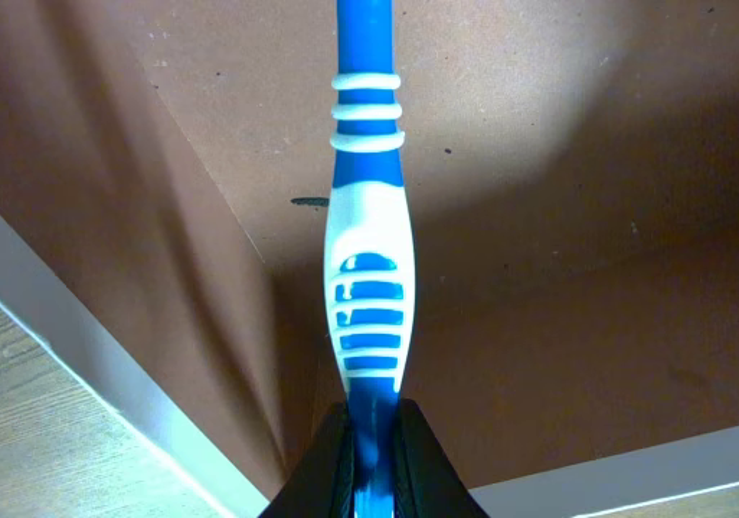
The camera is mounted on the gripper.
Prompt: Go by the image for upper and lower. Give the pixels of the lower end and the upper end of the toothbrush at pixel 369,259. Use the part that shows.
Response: 373,517 and 365,0

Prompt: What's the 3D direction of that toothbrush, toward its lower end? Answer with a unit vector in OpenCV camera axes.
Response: x=0.01, y=0.98, z=0.19

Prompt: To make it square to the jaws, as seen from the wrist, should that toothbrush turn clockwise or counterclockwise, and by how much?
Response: turn it 1° clockwise

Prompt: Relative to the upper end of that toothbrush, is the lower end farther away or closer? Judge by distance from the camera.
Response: farther away

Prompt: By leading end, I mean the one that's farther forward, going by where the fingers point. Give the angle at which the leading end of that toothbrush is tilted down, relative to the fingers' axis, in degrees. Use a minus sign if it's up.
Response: -75

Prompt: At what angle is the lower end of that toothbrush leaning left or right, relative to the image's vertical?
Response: 1° right

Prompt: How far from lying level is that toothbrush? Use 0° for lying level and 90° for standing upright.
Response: 22°

